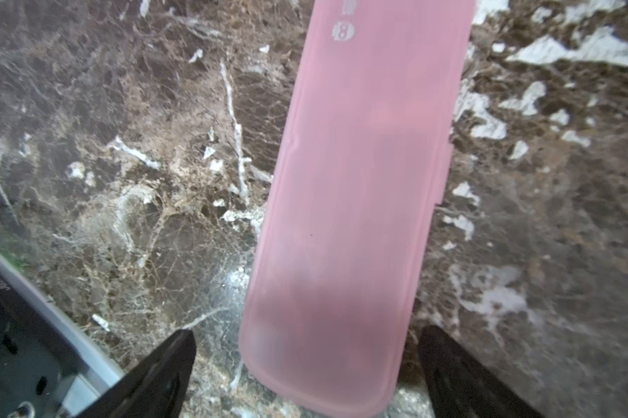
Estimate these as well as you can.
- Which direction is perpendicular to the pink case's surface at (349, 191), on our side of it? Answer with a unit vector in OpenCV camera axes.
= (-0.14, -0.09, -0.99)
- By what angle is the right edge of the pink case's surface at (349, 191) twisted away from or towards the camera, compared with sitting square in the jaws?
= Towards by 11°.
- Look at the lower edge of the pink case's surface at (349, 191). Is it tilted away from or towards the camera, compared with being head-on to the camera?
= Towards.
